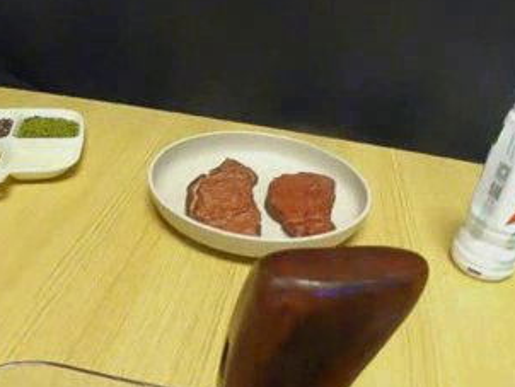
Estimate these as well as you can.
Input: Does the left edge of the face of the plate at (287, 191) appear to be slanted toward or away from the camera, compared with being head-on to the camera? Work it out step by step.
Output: Normal (right, down, forward): x=0.11, y=-0.85, z=-0.52
Result: toward the camera
